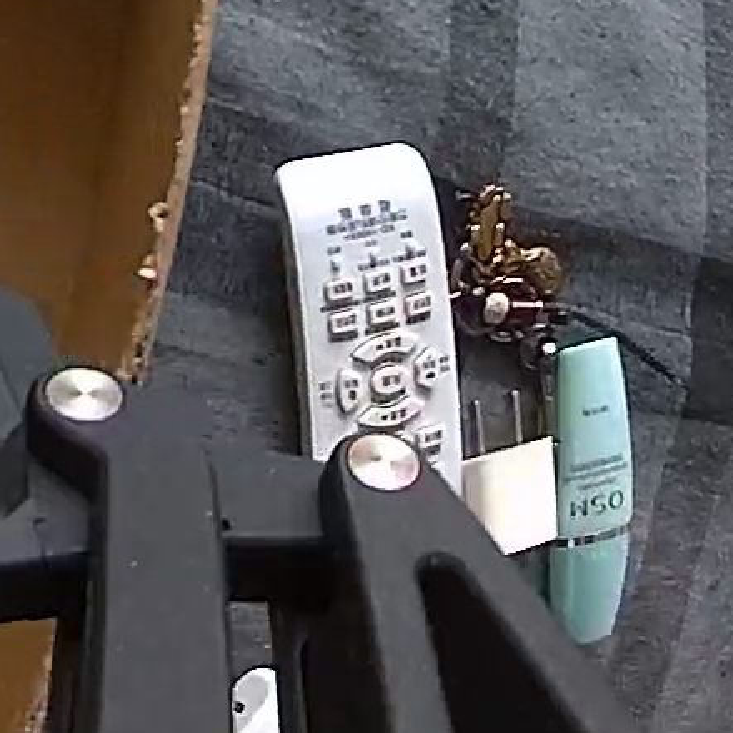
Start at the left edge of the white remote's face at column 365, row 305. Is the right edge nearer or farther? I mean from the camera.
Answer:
farther
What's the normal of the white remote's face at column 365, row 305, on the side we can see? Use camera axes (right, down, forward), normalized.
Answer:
x=0.47, y=-0.04, z=-0.88
